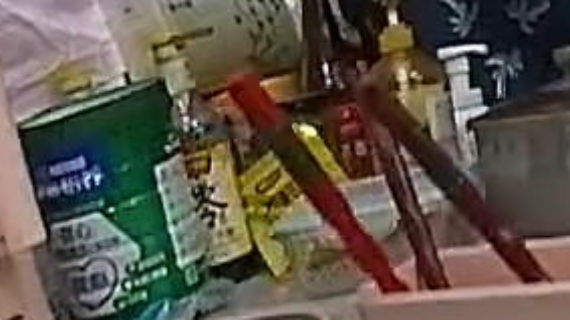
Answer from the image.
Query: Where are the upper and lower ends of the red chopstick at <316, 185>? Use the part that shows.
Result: <234, 75> and <398, 296>
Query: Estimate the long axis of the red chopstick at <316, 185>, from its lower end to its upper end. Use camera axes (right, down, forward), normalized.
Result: x=-0.58, y=-0.79, z=-0.19
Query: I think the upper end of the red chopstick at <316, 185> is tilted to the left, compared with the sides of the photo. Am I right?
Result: yes
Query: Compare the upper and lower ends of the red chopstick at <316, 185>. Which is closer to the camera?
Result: the upper end
